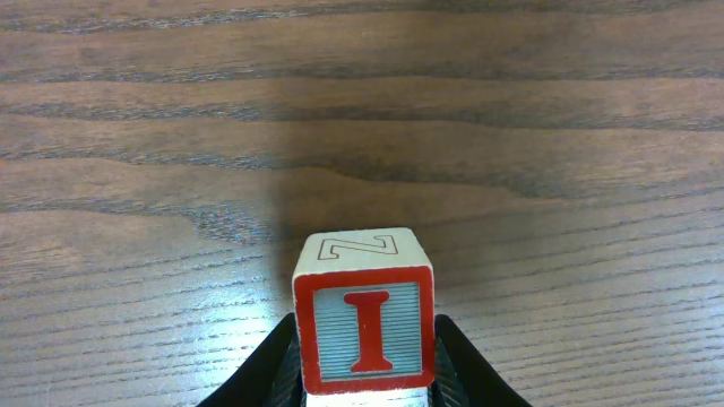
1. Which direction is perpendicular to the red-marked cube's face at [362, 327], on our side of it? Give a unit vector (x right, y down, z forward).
(0.02, 0.11, -0.99)
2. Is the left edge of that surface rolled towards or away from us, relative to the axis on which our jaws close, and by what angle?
2° towards
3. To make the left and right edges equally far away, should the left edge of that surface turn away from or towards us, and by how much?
turn it 2° away from us
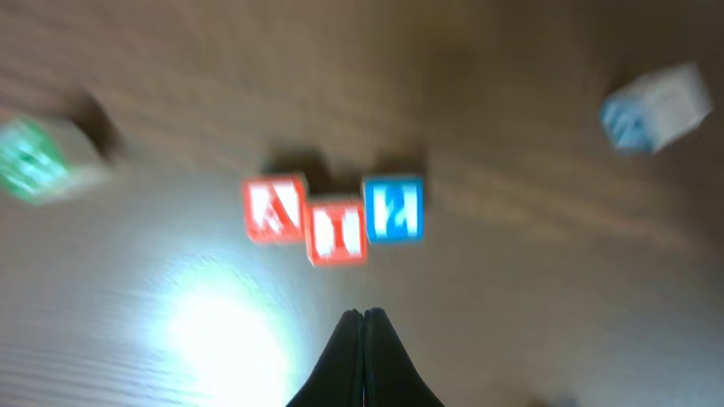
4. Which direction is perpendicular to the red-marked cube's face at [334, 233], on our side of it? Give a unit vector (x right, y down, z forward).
(0.11, 0.24, -0.97)
